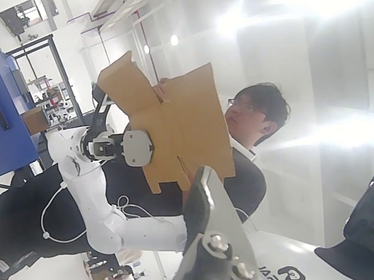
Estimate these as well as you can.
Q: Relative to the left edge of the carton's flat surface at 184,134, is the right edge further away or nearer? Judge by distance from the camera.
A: Nearer
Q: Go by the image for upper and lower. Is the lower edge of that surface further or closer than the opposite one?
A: Further
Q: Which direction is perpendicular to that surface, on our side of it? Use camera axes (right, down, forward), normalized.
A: [-0.51, 0.20, -0.83]
